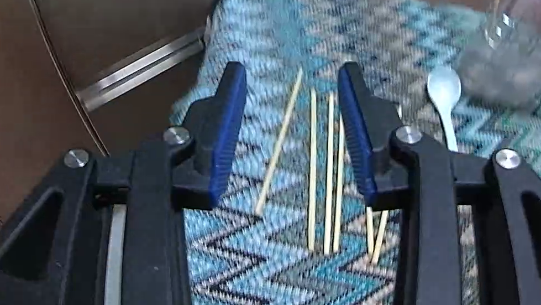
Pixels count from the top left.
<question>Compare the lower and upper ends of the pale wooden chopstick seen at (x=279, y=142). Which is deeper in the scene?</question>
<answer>the upper end</answer>
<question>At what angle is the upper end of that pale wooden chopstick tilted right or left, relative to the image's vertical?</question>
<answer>right by 17°</answer>
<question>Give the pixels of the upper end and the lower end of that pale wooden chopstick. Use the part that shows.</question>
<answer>(x=301, y=67) and (x=256, y=215)</answer>
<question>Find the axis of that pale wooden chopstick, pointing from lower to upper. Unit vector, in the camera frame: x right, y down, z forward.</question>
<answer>[0.27, -0.85, 0.44]</answer>
